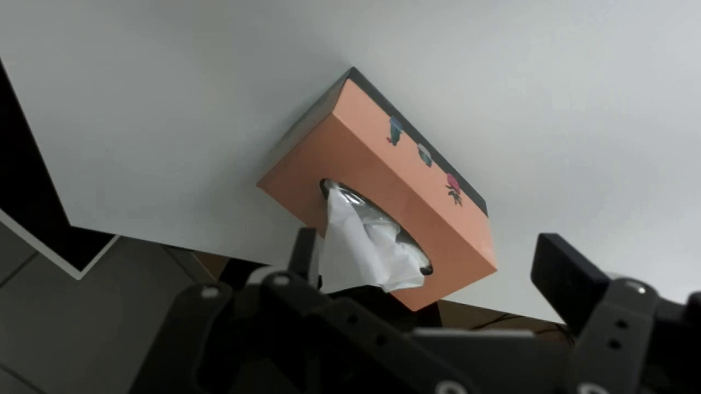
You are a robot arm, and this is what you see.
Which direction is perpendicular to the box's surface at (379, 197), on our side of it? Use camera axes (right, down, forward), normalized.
(-0.14, 0.58, -0.80)
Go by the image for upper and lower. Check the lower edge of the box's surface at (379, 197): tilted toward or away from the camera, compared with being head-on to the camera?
away from the camera
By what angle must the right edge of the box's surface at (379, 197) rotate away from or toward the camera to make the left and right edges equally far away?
turn it 6° away from the camera
